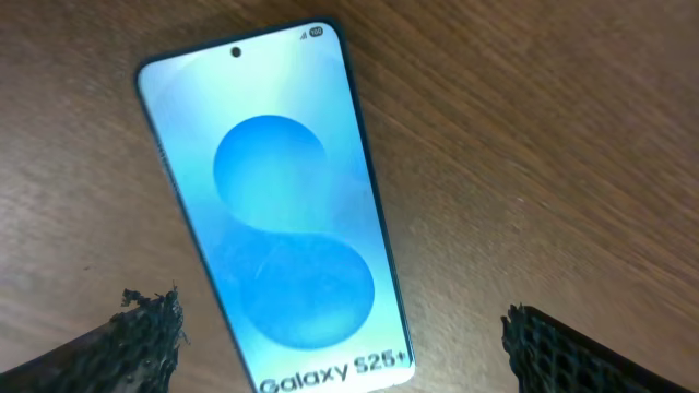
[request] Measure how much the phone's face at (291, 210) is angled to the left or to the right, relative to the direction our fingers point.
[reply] 5° right
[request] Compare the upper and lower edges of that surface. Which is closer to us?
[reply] upper
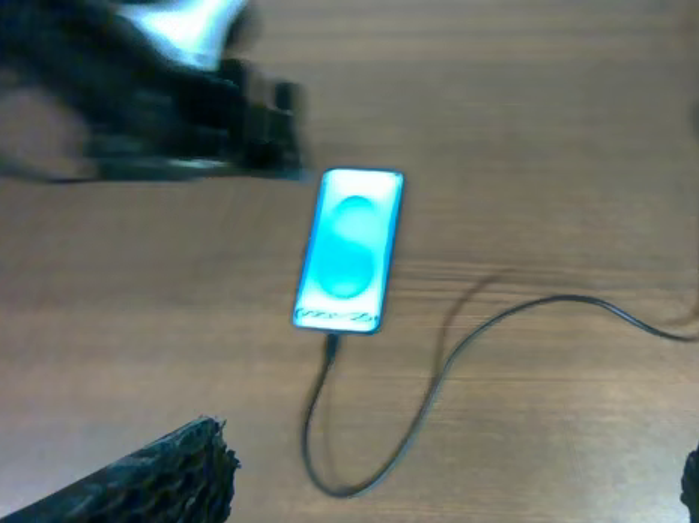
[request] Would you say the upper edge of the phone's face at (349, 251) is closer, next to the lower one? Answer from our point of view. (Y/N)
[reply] N
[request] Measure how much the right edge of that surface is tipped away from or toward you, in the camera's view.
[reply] 16° toward
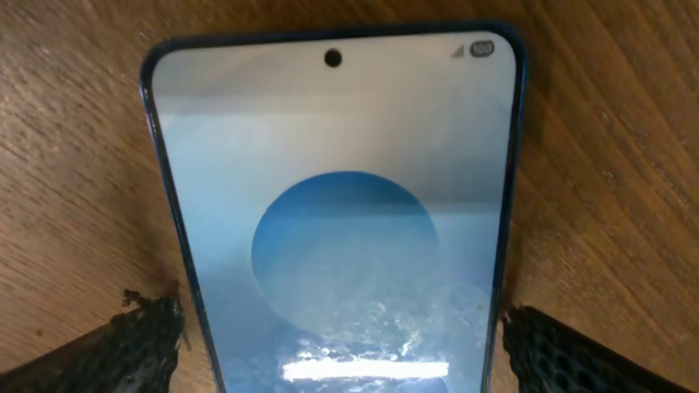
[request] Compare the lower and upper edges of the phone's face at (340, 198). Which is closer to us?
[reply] upper
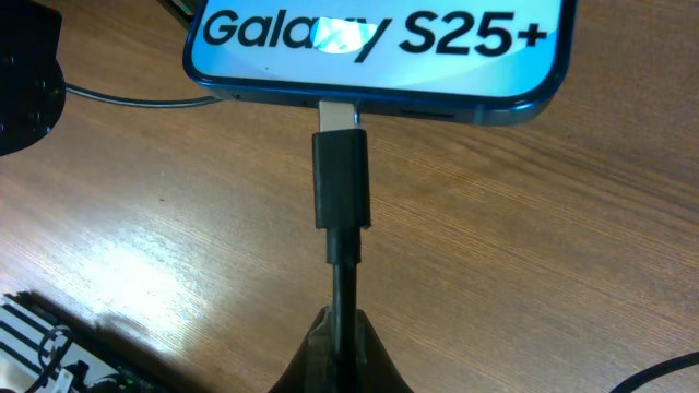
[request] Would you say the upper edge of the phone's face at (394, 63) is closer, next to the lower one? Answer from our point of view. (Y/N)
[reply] N
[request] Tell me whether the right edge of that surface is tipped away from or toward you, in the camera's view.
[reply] toward
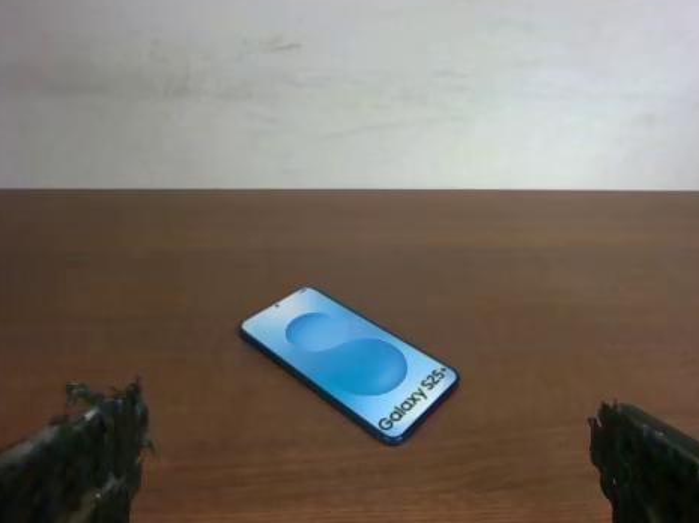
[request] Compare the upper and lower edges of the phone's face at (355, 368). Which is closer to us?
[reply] lower
